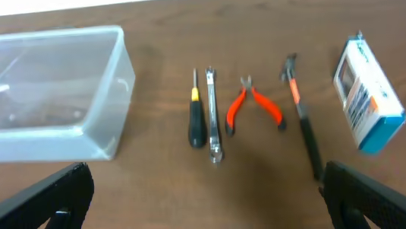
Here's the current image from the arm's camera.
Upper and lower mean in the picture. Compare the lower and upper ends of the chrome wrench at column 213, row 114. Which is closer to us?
lower
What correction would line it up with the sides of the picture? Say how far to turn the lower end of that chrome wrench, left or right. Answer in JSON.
{"turn": "left", "degrees": 4}
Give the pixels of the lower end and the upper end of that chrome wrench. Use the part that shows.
column 216, row 163 and column 209, row 67
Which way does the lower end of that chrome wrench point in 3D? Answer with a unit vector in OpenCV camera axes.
[0.03, 0.81, -0.59]
